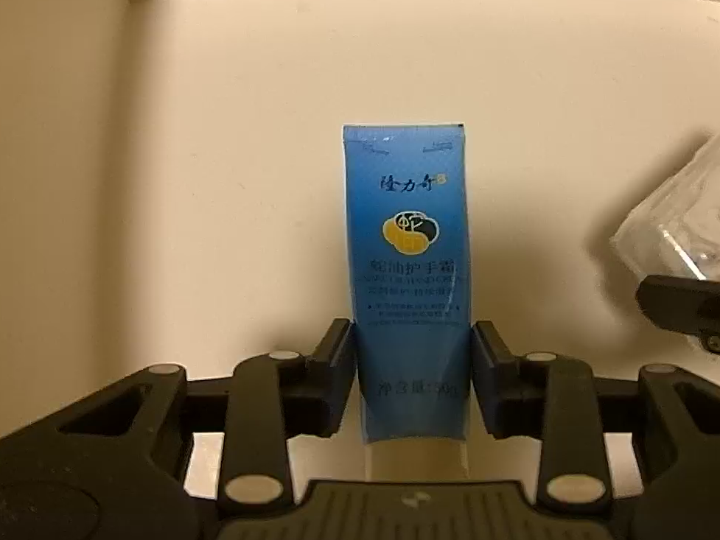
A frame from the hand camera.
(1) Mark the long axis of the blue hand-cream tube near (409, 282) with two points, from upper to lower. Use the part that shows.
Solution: (403, 123) and (415, 441)
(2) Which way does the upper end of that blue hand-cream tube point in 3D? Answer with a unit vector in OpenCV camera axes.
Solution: (-0.03, -1.00, 0.01)
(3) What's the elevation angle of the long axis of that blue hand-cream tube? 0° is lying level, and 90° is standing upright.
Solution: 10°.
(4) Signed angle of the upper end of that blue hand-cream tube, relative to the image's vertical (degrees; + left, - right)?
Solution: 2
